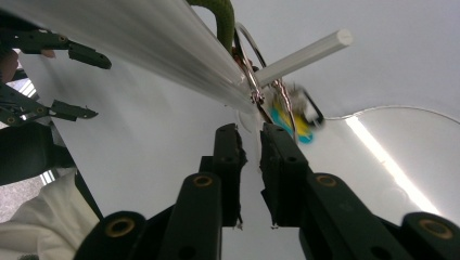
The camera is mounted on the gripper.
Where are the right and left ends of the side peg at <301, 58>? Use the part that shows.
<352, 34> and <257, 79>
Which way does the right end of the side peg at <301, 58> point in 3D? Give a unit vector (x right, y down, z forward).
x=0.64, y=-0.19, z=-0.74
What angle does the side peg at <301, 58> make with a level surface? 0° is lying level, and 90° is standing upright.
32°
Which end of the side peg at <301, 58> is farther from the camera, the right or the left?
the left end
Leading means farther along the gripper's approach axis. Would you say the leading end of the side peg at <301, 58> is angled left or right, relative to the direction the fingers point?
left
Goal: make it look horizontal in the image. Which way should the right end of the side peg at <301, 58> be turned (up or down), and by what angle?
turn it 25° down
